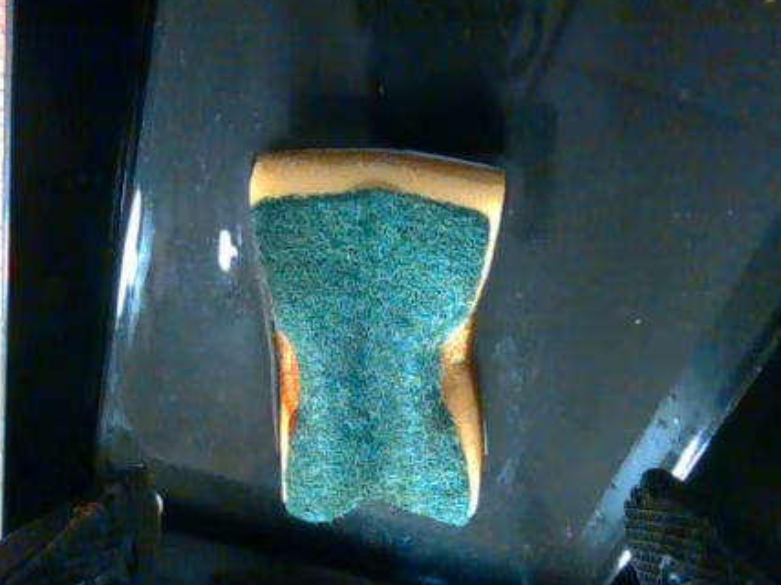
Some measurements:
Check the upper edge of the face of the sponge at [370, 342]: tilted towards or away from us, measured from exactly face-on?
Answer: Towards.
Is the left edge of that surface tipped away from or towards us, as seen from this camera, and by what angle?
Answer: 8° away.
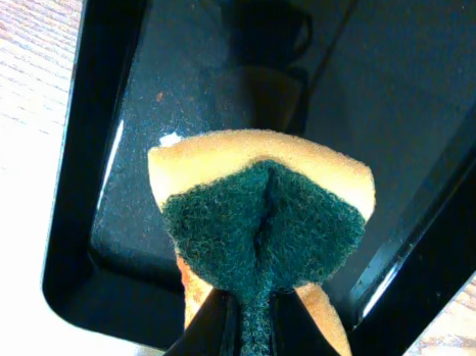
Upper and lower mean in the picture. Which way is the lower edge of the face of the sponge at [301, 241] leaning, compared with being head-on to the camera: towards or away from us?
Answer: Away.
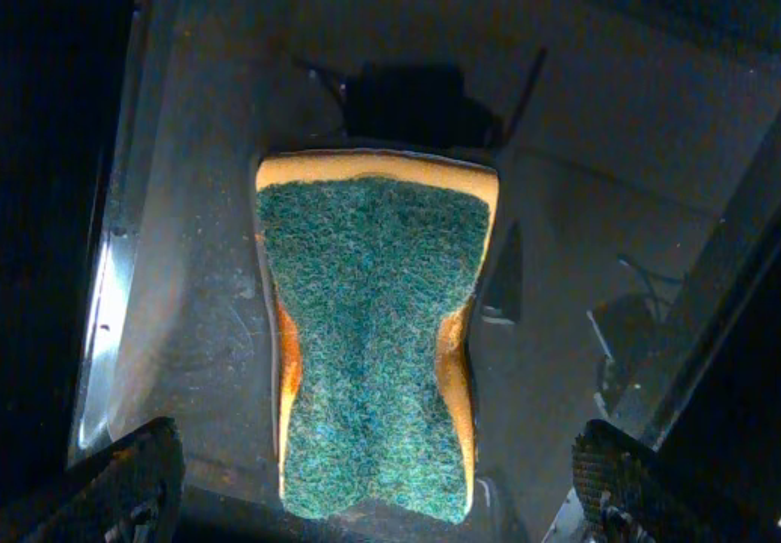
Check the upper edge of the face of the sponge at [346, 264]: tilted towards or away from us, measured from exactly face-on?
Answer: Towards.
